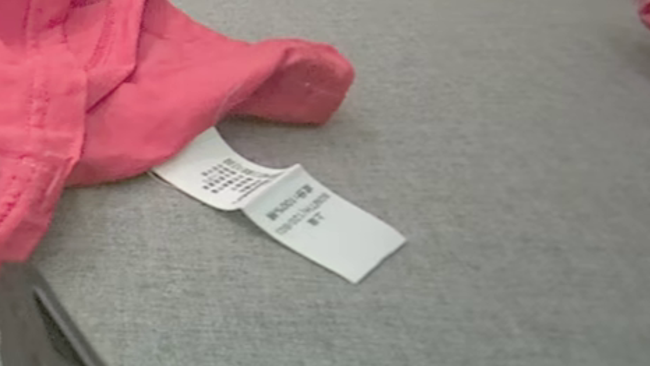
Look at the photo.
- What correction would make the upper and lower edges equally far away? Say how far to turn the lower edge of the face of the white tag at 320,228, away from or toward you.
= Turn it 47 degrees away from me
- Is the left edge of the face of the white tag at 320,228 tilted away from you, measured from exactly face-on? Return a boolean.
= False
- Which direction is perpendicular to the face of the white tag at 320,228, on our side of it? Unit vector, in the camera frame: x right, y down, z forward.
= [0.27, -0.74, -0.61]
